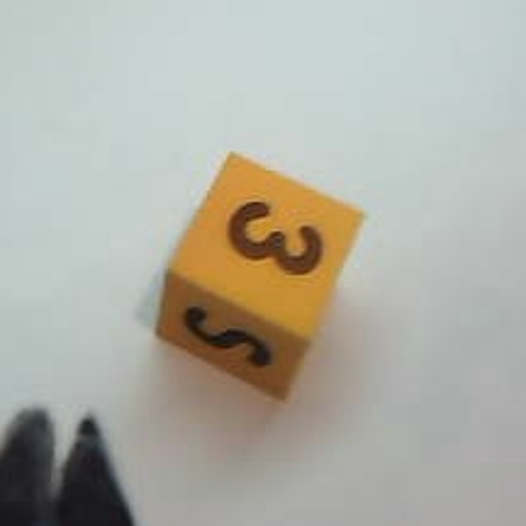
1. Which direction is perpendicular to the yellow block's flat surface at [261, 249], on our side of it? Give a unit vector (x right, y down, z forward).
[0.16, -0.44, -0.88]
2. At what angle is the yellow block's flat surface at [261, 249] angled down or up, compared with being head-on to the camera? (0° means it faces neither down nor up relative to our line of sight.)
Up by 27°
